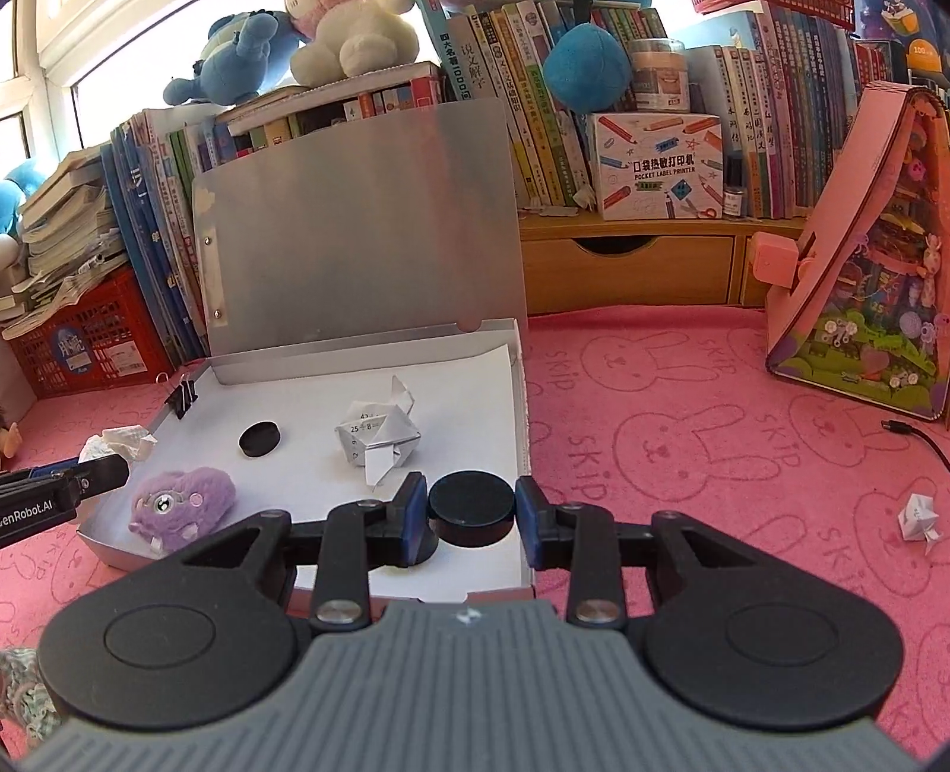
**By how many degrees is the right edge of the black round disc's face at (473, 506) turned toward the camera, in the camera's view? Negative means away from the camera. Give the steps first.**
Normal (right, down, forward): (-0.06, -0.87, -0.49)
Result: 5

